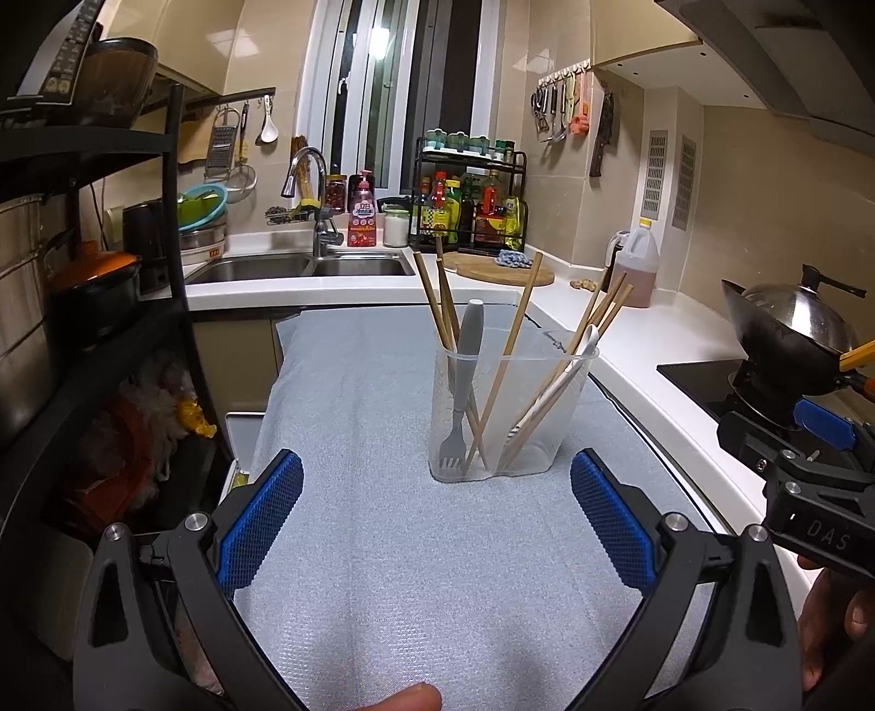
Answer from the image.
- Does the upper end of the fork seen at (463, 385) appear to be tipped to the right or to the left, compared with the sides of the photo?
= right
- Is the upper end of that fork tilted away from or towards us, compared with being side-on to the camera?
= towards
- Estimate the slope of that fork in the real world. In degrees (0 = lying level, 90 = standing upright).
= 87 deg
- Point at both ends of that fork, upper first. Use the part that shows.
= (475, 300) and (450, 470)
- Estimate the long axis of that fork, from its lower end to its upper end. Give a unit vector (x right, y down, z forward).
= (0.08, -0.85, -0.52)
